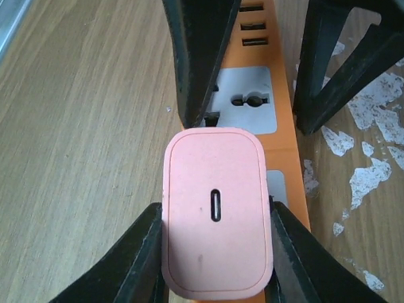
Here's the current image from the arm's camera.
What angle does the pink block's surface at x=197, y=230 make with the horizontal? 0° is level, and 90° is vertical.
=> 4°
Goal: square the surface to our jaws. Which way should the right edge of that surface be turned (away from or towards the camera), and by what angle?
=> turn it 1° towards the camera
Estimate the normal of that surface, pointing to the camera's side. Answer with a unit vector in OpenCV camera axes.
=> x=-0.03, y=-0.25, z=-0.97
